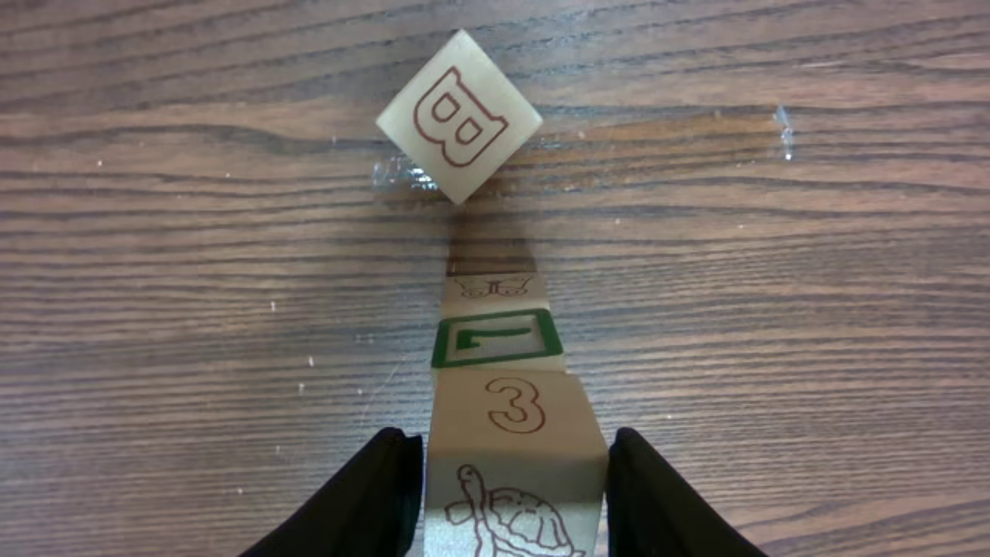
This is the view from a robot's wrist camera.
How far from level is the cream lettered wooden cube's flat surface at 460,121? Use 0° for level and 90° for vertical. 1°
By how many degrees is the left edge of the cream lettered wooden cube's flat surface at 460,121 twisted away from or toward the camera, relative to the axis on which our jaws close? 3° toward the camera
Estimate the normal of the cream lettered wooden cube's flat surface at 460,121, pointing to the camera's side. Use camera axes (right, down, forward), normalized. (0.05, 0.31, -0.95)
